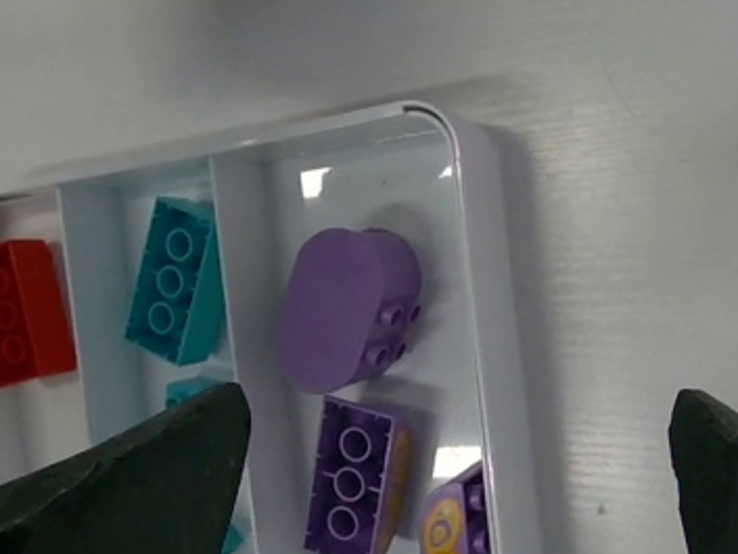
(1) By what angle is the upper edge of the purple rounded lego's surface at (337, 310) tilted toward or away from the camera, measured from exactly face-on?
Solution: 6° toward the camera
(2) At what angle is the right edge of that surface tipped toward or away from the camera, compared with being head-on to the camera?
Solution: 29° toward the camera
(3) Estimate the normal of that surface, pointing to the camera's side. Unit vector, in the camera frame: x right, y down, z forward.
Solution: (-0.45, 0.05, -0.89)
